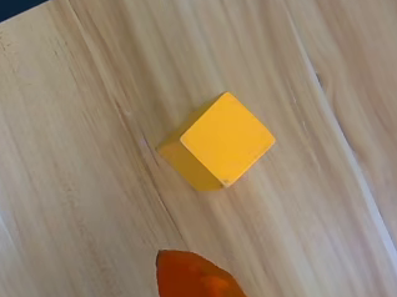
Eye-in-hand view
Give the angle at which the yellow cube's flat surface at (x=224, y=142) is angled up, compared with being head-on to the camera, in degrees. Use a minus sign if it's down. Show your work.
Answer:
Normal (right, down, forward): (0.35, -0.17, -0.92)
Result: 11
